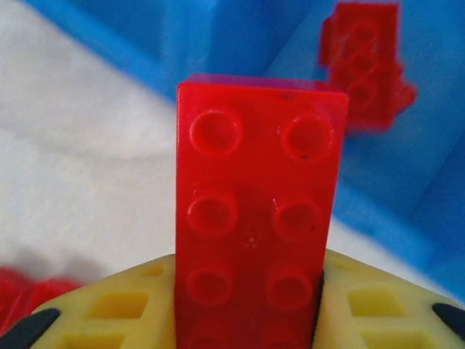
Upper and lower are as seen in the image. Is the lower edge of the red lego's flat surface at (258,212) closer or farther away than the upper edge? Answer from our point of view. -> farther away
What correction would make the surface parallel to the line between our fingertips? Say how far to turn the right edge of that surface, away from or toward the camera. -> turn it 1 deg away from the camera
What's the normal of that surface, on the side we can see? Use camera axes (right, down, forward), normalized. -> x=-0.05, y=0.31, z=-0.95
